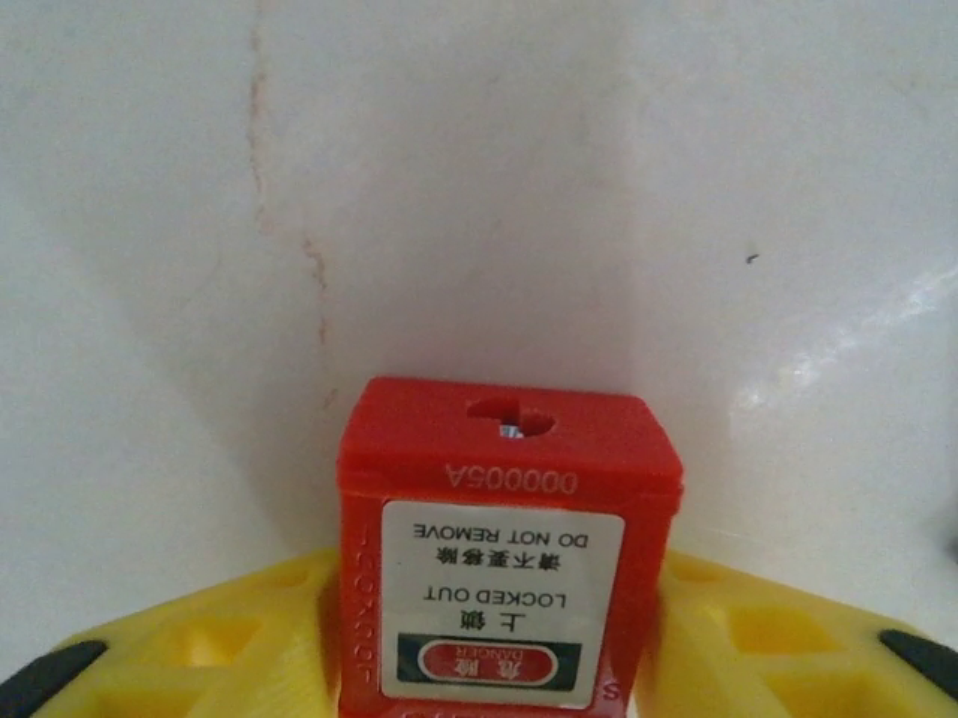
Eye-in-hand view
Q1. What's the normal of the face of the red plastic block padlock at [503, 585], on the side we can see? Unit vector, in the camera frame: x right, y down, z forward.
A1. (0.00, 0.33, -0.94)

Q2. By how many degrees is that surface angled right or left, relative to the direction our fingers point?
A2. Right by 1 degree

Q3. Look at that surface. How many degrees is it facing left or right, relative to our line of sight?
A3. Right by 3 degrees

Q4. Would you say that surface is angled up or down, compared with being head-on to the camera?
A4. Down

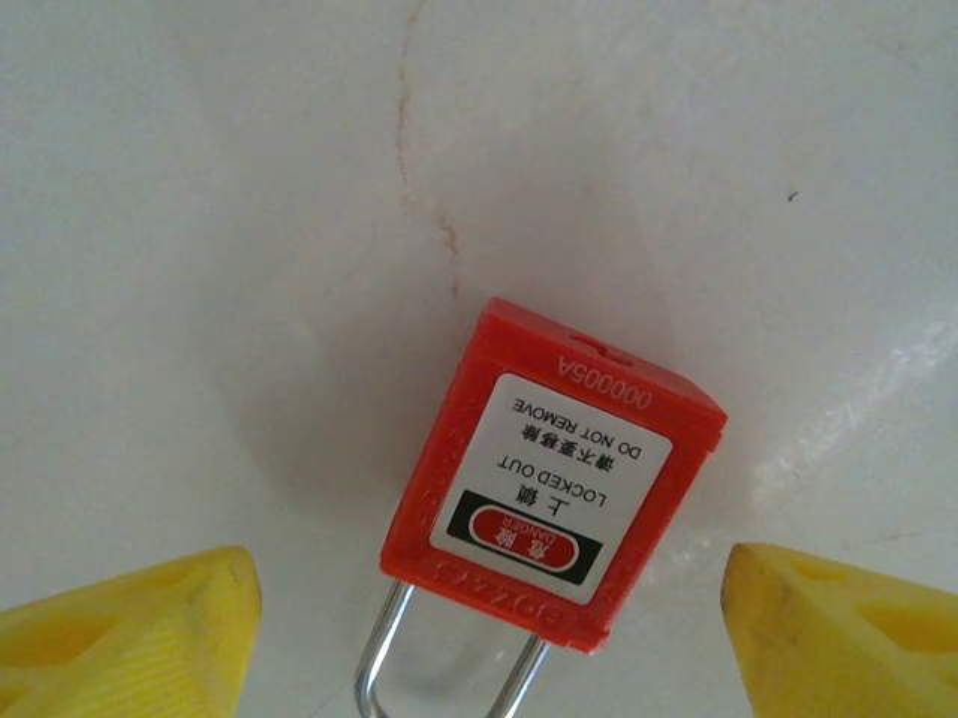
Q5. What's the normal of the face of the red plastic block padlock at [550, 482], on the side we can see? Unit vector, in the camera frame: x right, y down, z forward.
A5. (-0.05, 0.24, -0.97)

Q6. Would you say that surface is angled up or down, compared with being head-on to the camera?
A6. Down

